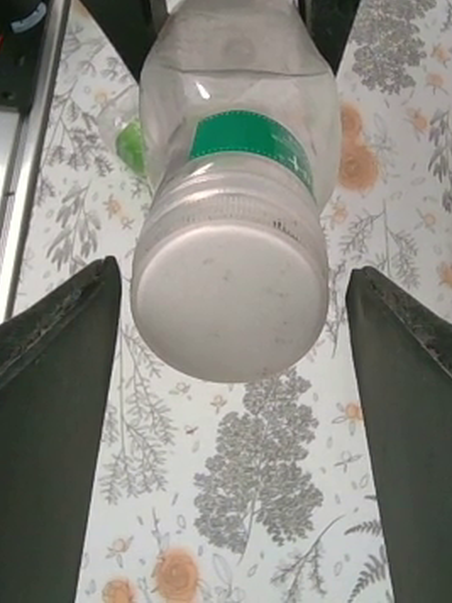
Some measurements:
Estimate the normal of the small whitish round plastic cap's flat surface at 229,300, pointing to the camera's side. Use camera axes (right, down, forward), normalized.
(0.00, 0.52, -0.85)

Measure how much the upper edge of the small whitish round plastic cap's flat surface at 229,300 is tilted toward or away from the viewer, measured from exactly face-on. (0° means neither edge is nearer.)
toward by 31 deg

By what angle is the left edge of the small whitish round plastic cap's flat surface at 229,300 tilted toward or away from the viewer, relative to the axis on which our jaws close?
toward by 1 deg

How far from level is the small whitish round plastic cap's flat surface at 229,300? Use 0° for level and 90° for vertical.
43 deg

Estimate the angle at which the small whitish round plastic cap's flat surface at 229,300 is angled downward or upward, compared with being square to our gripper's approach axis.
up by 27 deg

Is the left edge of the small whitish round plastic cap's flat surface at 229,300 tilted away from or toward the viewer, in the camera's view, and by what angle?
0 deg

